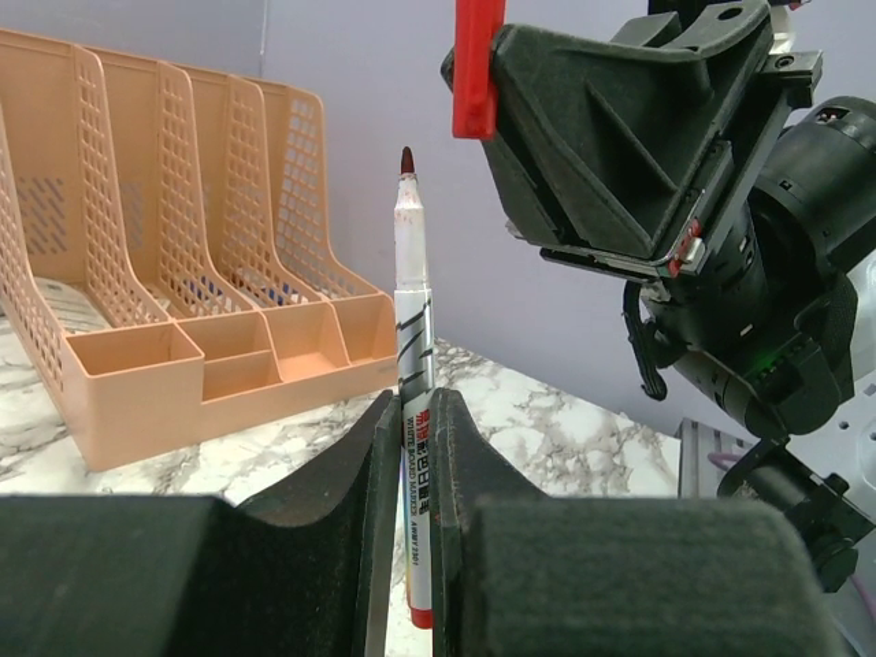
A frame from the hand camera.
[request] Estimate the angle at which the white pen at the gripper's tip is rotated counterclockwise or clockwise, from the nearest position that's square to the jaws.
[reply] Counterclockwise by 1 deg
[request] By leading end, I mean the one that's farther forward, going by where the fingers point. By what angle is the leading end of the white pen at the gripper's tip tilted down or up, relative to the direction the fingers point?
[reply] Up by 46 deg
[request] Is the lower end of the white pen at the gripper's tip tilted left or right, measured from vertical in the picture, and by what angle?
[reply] Right by 1 deg
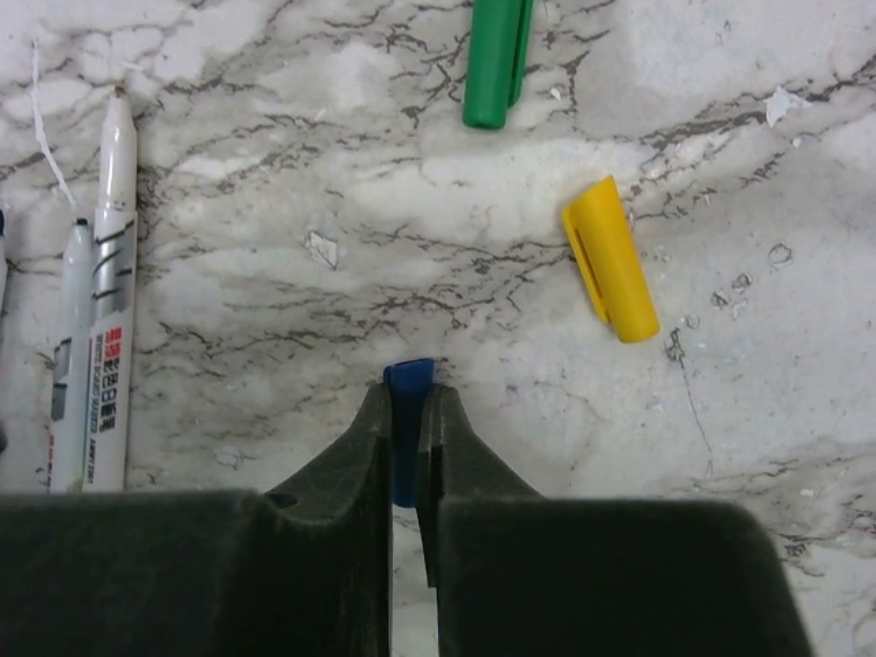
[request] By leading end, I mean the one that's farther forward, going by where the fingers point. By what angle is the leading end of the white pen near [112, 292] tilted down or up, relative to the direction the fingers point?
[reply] Up by 50 deg
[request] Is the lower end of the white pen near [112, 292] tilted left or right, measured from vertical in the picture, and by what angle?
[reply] Left by 2 deg
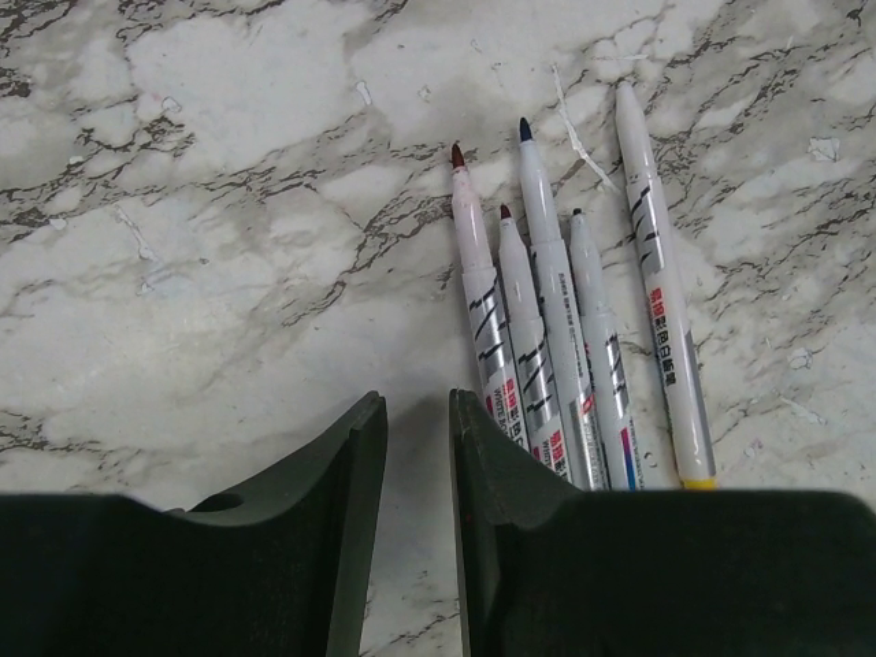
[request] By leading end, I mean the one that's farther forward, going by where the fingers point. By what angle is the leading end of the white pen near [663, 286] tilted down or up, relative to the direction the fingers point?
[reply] Up by 43 deg
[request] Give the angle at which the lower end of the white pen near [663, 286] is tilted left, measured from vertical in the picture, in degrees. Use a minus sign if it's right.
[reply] -10
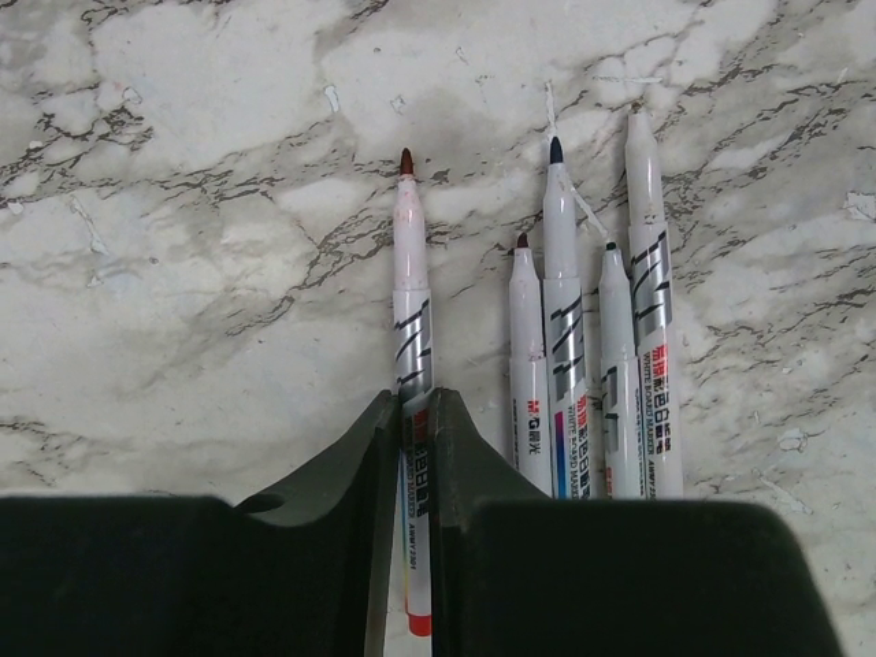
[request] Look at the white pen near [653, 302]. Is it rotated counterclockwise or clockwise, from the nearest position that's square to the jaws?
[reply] Counterclockwise
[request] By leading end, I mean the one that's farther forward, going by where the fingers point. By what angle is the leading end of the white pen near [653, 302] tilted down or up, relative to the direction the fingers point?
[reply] Up by 47 deg
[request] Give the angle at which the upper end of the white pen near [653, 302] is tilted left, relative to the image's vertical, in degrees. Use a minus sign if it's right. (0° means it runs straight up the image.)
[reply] 4
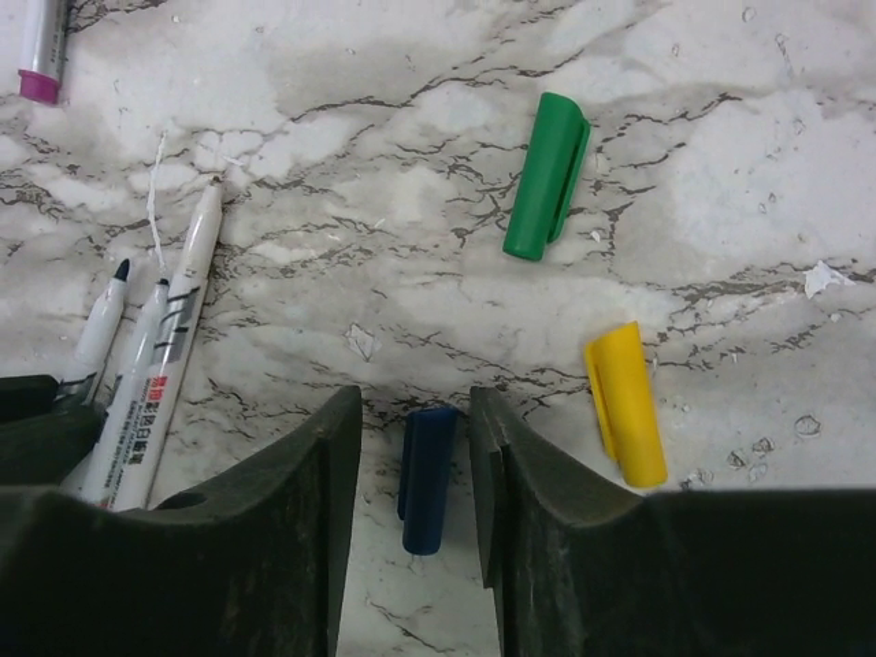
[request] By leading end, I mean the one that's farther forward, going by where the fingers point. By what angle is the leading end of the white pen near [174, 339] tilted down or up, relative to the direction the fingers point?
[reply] Up by 43 deg
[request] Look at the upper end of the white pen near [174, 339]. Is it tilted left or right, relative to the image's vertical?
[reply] Right
